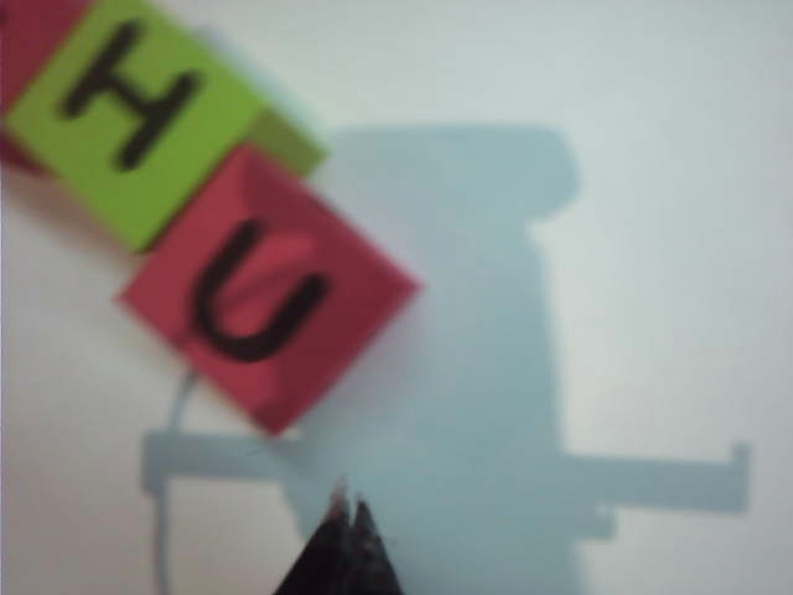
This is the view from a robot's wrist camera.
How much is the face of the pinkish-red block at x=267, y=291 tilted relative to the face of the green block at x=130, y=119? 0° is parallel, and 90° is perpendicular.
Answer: 1°.
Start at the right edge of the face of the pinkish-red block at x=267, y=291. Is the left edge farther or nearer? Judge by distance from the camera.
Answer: Farther.
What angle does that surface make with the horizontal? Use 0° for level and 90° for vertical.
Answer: 1°.
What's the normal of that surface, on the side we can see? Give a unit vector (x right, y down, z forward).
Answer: (-0.16, 0.01, -0.99)
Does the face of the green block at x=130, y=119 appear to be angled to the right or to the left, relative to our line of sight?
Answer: Left.
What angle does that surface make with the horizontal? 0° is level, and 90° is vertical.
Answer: 0°.
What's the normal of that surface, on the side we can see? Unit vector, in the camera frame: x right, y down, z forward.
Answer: (-0.14, -0.01, -0.99)
